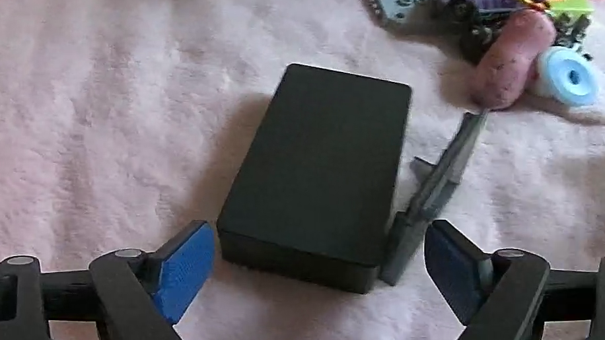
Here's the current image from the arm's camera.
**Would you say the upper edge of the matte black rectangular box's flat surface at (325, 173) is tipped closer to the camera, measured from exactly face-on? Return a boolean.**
False

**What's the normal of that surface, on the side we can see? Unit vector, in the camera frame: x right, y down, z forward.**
x=0.00, y=-0.58, z=-0.81

